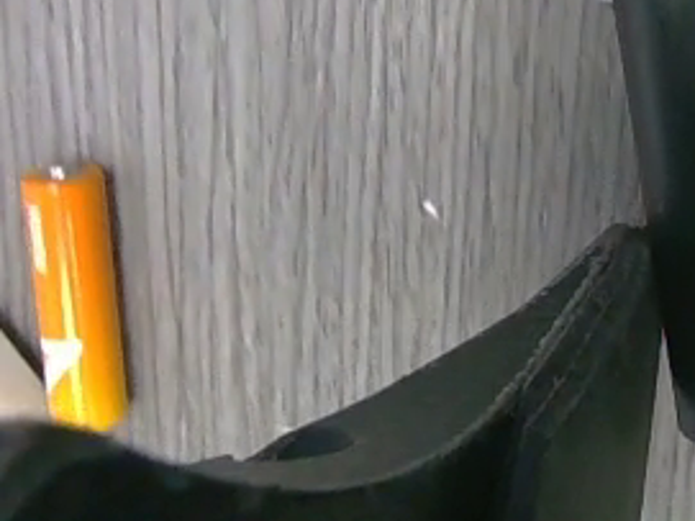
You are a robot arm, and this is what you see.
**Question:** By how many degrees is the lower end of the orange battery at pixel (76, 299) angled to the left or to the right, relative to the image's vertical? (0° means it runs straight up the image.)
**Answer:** Right by 5°

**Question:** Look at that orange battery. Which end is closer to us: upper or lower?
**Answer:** Upper

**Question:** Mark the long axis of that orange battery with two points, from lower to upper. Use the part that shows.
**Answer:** (87, 434) and (66, 166)

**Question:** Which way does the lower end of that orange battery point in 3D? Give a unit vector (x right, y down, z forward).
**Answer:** [0.04, 0.94, 0.35]

